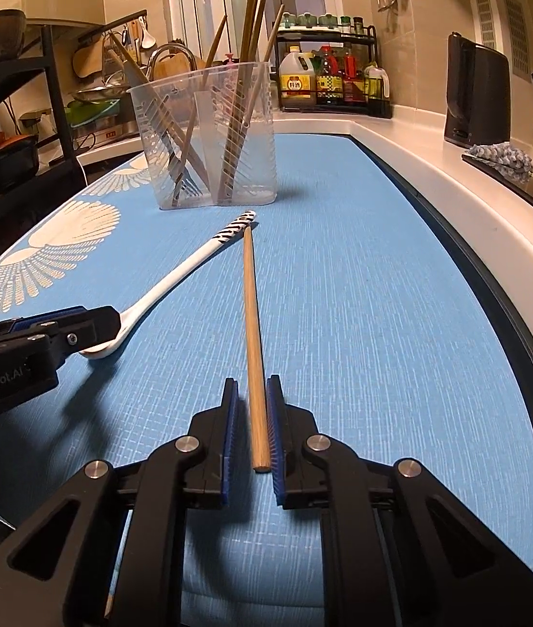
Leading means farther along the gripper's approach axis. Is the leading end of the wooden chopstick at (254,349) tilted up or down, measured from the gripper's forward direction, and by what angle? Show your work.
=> Ends: upper (246,225); lower (261,472)
Axis, lower to upper (right, down, forward): x=-0.08, y=-0.66, z=0.74
Fingers: x=-0.05, y=-0.25, z=0.97
Result: up by 27°
